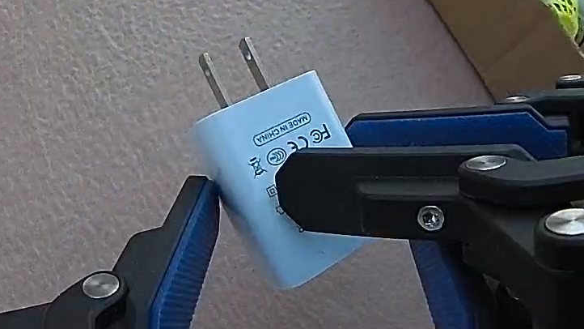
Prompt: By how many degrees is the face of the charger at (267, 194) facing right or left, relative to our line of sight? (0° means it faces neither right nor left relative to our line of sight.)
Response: 13 deg right.

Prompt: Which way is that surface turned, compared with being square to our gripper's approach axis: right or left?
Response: Right.

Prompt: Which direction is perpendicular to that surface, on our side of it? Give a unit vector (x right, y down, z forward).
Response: [0.28, -0.03, -0.96]

